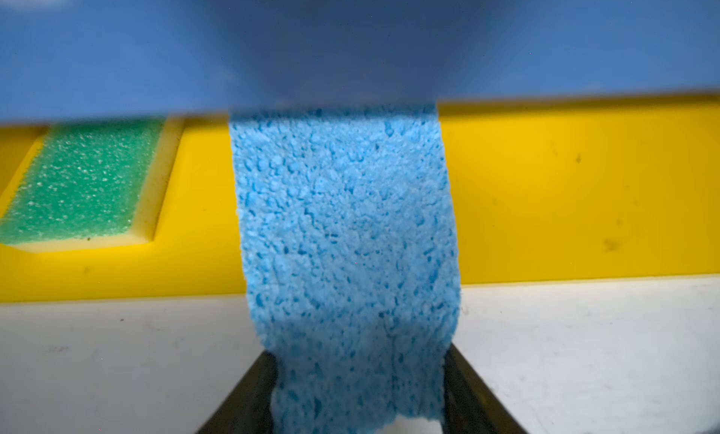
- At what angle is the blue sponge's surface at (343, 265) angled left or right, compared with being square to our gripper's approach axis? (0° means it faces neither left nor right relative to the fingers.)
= 3 deg right.
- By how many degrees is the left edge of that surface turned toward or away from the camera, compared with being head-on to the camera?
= 0 deg.
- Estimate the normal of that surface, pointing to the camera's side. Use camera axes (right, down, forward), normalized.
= x=0.06, y=-0.10, z=-0.99
